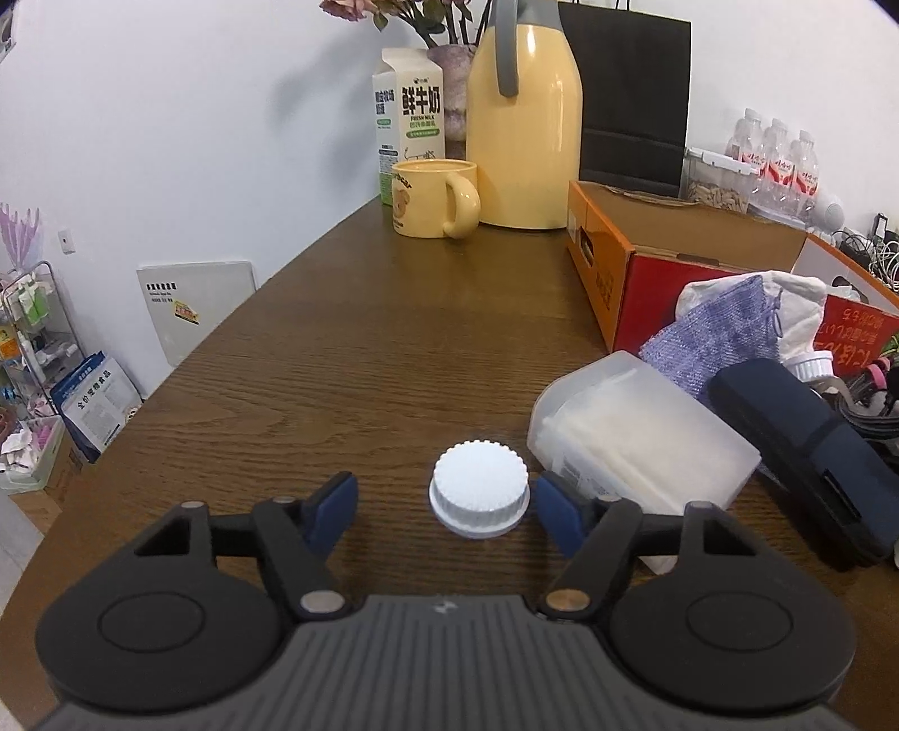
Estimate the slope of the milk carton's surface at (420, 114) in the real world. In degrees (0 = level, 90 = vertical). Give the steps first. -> Normal (right, down, forward): (0.55, 0.46, -0.70)
Up: (-0.01, -0.81, -0.58)
Result: 88 degrees
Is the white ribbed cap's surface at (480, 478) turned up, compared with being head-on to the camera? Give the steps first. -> Normal (right, down, forward): (-0.01, -0.76, -0.65)
Result: Yes
